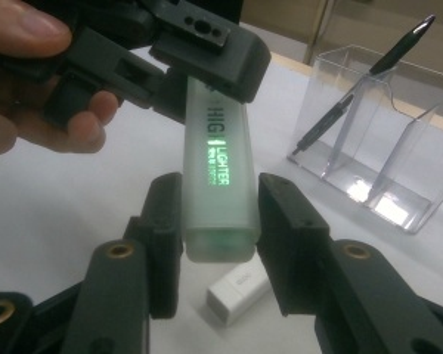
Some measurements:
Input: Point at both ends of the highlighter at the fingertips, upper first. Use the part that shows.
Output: [213, 76] and [224, 262]
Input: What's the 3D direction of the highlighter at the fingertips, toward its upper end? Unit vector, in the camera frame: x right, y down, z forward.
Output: x=-0.05, y=-0.82, z=0.57
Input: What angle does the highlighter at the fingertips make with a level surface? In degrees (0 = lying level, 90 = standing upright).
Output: 15°.
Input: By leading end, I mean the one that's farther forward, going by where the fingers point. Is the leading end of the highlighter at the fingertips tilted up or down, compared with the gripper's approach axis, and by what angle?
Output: Up by 37°.
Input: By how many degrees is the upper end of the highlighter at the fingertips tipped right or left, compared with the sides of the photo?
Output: Left by 4°.
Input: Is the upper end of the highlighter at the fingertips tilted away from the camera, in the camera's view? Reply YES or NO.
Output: YES
